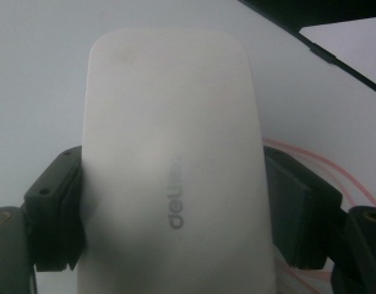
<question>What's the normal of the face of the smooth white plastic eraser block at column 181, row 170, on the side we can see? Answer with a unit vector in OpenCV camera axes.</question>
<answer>[0.15, -0.23, -0.96]</answer>
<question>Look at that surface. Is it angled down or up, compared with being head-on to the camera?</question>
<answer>Up</answer>
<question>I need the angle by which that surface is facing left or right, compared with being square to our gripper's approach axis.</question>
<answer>0°</answer>
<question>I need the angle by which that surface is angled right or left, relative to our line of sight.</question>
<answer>8° right</answer>
